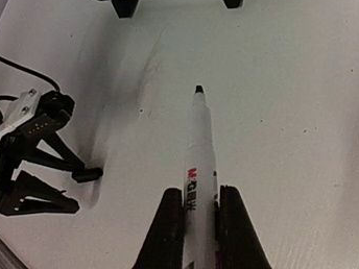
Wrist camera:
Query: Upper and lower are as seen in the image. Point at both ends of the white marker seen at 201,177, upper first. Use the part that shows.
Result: 203,86 and 200,268
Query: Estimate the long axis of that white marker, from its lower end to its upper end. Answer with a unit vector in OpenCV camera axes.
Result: [0.07, -0.63, 0.78]
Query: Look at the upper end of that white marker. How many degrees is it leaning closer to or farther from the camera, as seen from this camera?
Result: 48 degrees farther
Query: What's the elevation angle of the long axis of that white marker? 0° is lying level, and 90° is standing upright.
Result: 31 degrees
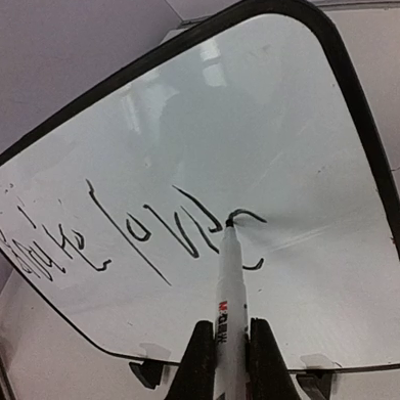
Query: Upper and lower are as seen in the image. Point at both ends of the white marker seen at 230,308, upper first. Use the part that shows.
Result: 231,218 and 230,399
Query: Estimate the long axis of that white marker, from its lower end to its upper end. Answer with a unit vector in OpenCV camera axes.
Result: [0.09, -0.33, 0.94]
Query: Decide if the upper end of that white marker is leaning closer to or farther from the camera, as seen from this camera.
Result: farther
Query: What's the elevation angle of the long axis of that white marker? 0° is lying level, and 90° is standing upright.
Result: 32 degrees
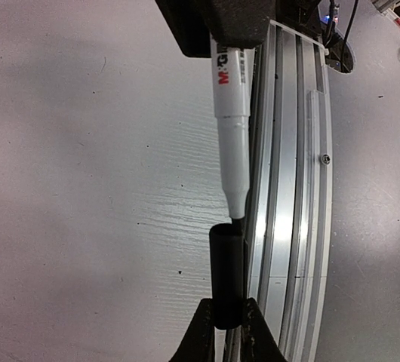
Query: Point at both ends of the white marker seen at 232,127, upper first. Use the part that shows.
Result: 226,36 and 238,218
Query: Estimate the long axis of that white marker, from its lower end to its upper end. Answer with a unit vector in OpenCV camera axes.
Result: [-0.10, -0.96, -0.26]
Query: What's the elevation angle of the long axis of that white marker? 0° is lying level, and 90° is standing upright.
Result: 23 degrees
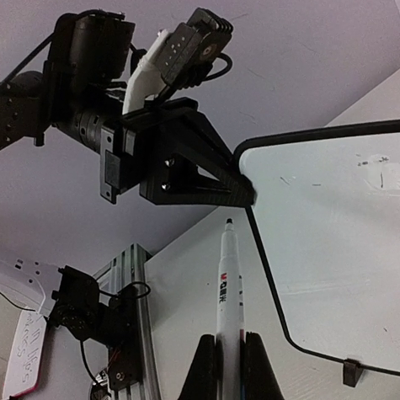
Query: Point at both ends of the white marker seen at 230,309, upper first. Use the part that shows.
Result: 230,218 and 230,399
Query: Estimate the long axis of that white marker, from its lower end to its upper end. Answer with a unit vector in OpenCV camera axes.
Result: [0.09, -0.45, 0.89]
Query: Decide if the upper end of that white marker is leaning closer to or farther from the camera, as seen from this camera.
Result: farther
